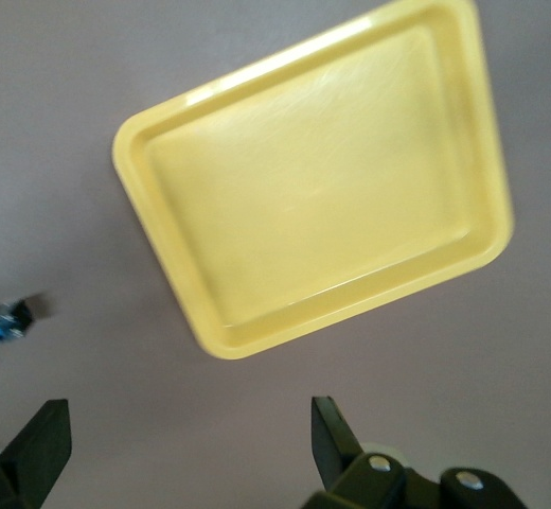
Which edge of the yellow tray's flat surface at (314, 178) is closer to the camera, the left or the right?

Left

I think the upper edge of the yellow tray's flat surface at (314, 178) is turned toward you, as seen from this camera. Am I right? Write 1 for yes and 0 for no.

1

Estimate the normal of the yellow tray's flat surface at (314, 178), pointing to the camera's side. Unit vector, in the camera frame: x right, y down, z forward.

[0.16, 0.31, -0.94]

